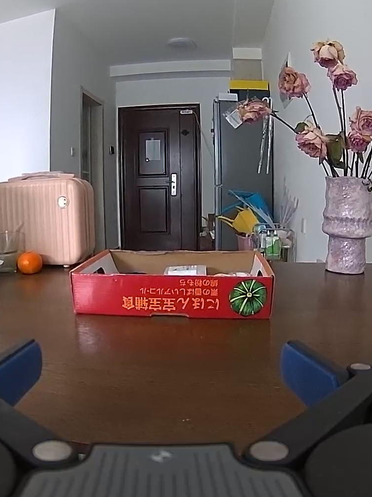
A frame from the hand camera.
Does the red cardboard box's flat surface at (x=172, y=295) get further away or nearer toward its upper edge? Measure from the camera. Nearer
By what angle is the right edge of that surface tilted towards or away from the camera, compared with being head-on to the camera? 7 degrees towards the camera
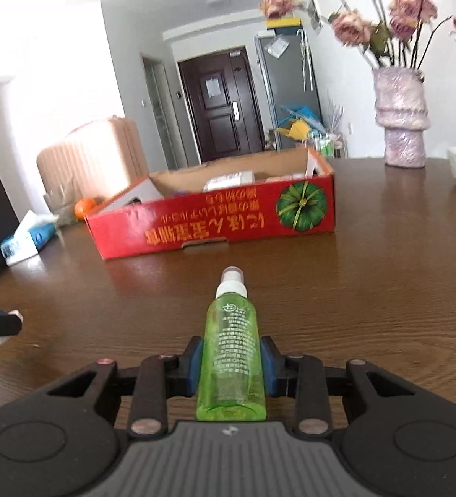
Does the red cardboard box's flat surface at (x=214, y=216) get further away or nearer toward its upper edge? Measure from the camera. Nearer
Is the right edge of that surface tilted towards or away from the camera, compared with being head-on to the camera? Towards the camera
